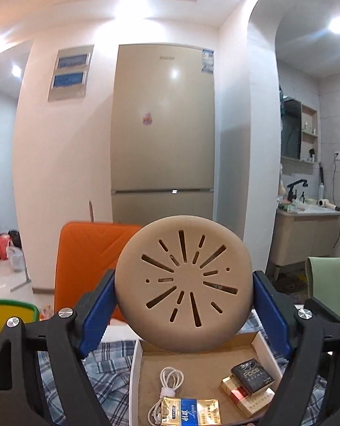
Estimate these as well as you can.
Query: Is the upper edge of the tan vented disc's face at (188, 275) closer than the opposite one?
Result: No
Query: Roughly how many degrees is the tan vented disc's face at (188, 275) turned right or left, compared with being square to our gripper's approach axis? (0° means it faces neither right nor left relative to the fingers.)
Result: Right by 2 degrees
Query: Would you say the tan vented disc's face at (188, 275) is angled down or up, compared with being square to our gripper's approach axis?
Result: Up
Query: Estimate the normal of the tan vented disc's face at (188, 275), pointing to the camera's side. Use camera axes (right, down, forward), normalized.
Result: (-0.02, -0.51, -0.86)
